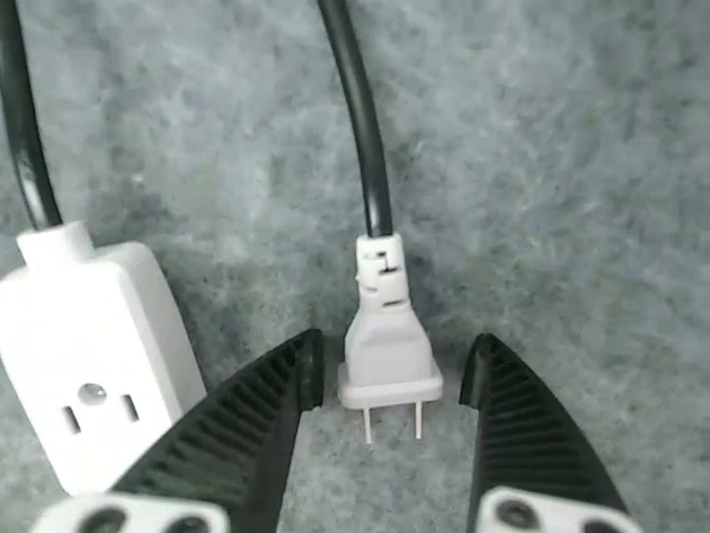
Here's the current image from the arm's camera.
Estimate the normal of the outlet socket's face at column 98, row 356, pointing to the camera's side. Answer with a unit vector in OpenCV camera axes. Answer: [0.00, 0.22, -0.98]
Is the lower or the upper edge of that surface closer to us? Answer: upper
